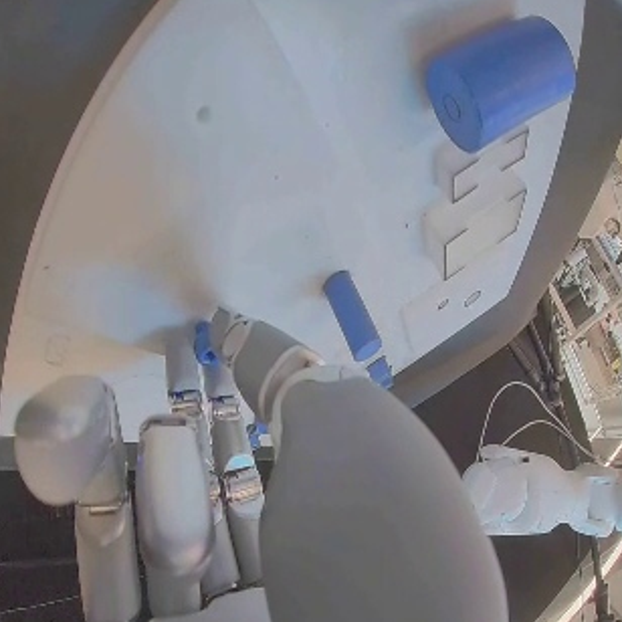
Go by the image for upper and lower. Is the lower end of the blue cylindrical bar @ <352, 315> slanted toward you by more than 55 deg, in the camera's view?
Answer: No.
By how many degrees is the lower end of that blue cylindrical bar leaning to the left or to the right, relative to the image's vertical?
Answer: To the right by 24 deg.
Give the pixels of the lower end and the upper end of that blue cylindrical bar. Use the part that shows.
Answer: <370, 356> and <333, 275>
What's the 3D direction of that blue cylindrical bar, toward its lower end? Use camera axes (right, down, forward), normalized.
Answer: x=0.34, y=0.72, z=-0.61
